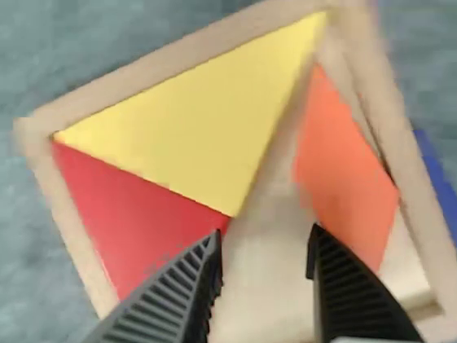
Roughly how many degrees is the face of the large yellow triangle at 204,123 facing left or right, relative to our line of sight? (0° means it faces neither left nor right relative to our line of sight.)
14 degrees left.
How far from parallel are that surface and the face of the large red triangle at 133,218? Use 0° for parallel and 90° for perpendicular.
2 degrees.
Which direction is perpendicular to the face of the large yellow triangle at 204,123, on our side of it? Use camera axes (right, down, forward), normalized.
[-0.17, 0.11, -0.98]
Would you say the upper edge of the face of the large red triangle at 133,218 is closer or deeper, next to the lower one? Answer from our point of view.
Closer.
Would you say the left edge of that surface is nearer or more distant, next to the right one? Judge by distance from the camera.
More distant.
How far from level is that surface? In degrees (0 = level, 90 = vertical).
3 degrees.
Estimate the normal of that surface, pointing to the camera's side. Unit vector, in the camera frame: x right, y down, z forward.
[-0.20, 0.09, -0.98]
